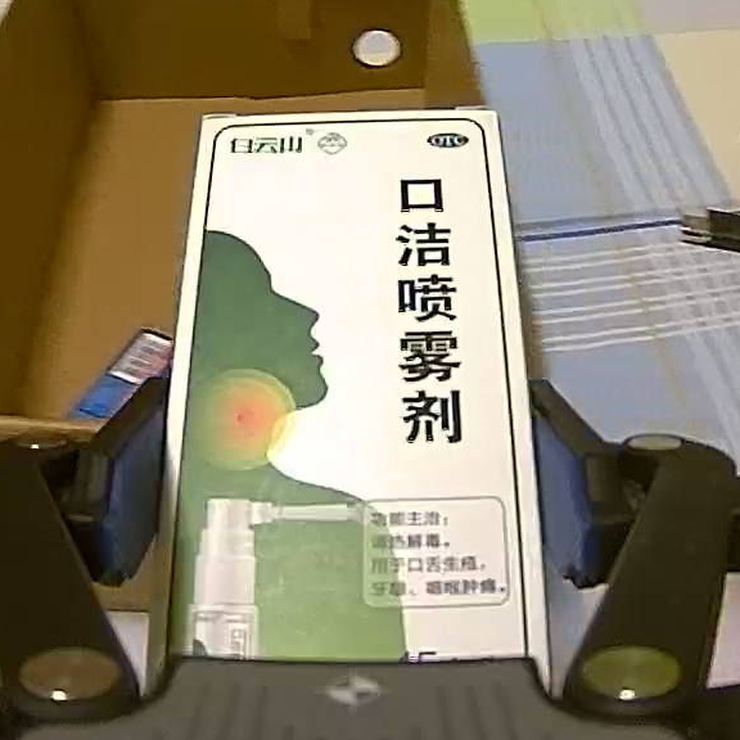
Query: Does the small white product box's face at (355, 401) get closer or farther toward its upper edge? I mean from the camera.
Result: Farther
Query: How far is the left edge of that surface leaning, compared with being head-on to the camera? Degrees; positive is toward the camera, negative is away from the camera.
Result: -3
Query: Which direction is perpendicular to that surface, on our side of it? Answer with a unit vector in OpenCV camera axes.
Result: x=-0.03, y=-0.45, z=-0.89
